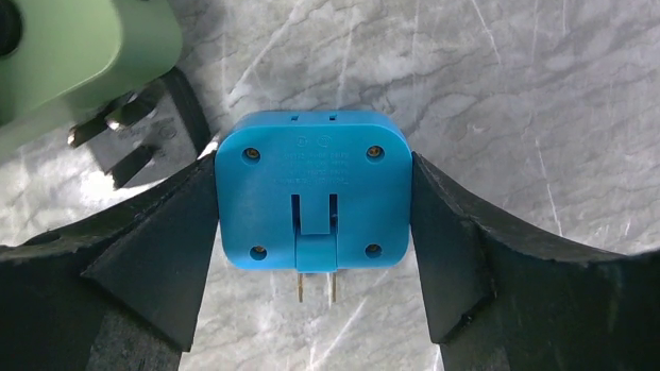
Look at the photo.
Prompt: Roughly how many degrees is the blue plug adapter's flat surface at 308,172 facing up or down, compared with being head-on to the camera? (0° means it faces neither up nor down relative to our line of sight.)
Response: Down by 25 deg.

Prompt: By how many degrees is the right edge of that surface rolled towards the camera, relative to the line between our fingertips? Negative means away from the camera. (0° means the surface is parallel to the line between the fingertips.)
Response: -3

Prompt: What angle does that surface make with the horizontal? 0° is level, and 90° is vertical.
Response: 2 deg.

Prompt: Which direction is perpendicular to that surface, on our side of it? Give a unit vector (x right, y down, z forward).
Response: [0.04, 0.45, -0.89]

